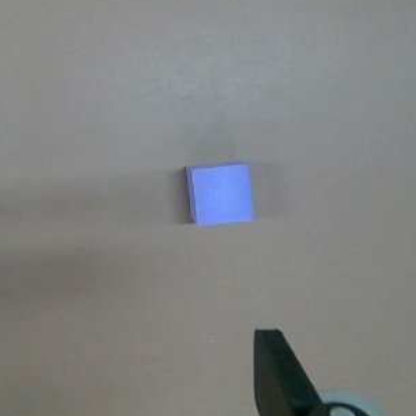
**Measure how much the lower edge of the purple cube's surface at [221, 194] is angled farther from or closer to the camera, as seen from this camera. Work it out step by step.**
Normal (right, down, forward): [0.14, 0.11, -0.98]
Result: 5 degrees farther from the camera

